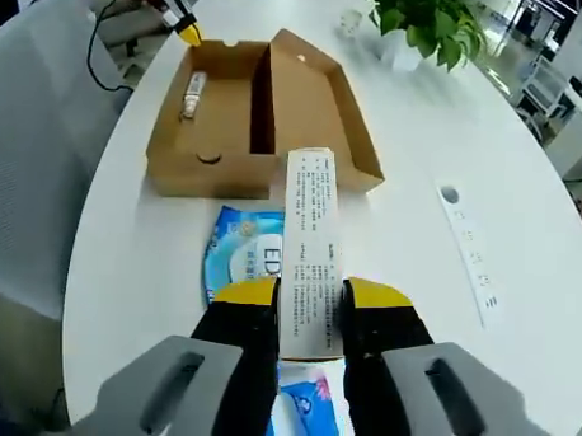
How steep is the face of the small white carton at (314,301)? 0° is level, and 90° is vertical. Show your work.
Normal (right, down, forward): [0.03, -0.50, -0.87]
Up: [0.15, -0.46, -0.87]
Result: 7 degrees
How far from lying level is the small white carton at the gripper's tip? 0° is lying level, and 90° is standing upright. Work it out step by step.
Ends: lower (309,360); upper (312,149)
Axis, upper to lower (right, down, forward): [-0.06, 0.88, -0.48]
Up: [0.15, -0.46, -0.87]
Result: 0 degrees
